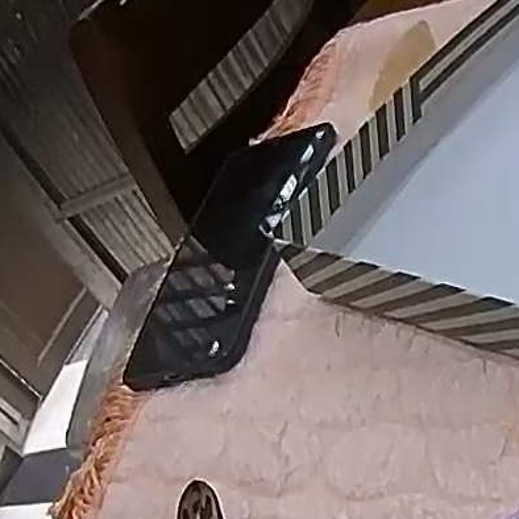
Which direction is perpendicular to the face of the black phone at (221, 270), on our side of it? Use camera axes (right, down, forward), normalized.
[-0.53, -0.66, -0.53]

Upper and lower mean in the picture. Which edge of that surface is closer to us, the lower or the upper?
Lower.

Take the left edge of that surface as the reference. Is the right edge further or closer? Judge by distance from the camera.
Closer.

